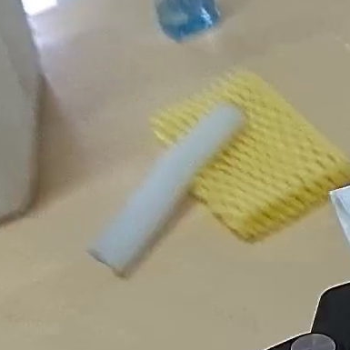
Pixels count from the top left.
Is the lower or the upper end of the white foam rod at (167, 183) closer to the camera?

Lower

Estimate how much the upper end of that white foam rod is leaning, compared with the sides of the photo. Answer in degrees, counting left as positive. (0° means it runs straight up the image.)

-38

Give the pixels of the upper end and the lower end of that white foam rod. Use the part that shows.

(233, 102) and (105, 266)

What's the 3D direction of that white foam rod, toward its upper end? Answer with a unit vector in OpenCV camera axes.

x=0.59, y=-0.72, z=0.36

